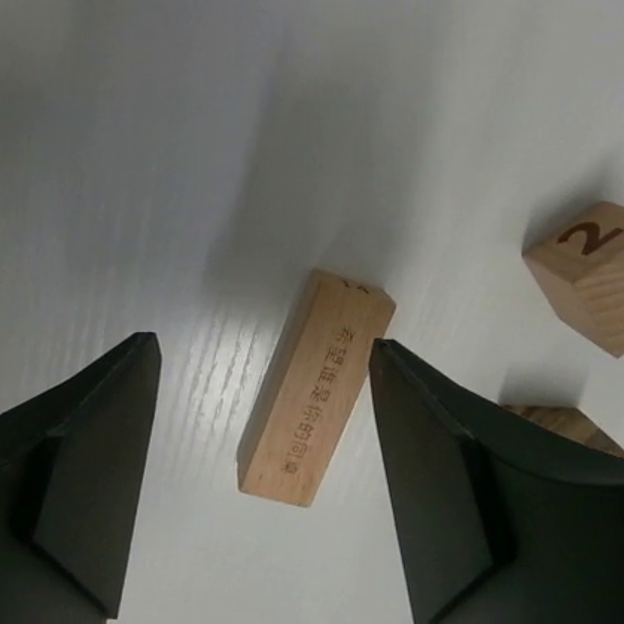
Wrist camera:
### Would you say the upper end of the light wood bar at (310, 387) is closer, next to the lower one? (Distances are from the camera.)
yes

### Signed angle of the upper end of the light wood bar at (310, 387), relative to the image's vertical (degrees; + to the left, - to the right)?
-22

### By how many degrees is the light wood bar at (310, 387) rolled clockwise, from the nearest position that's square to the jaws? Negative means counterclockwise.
23

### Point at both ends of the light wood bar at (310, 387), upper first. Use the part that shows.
(354, 277) and (264, 502)

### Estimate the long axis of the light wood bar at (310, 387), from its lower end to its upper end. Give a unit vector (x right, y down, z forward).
[0.35, -0.90, -0.28]

